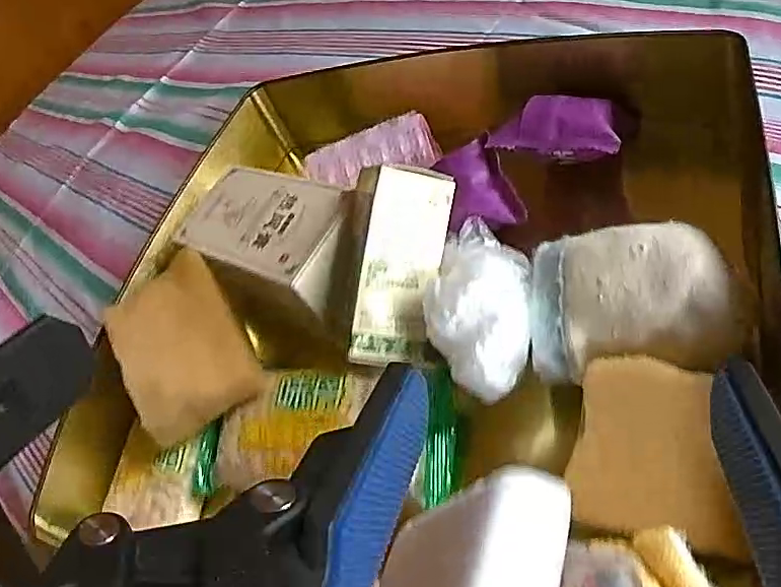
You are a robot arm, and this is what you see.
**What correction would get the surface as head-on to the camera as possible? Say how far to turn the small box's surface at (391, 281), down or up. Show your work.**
Normal (right, down, forward): (0.12, 0.02, -0.99)
Result: 0 degrees.

